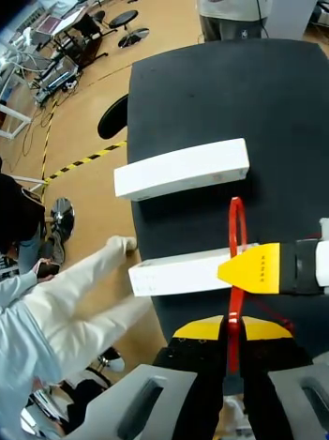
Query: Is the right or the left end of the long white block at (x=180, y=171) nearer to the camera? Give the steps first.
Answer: Ends: right (x=248, y=160); left (x=114, y=187)
Axis, left to right (right, down, forward): (0.94, -0.17, -0.30)
Result: The right end
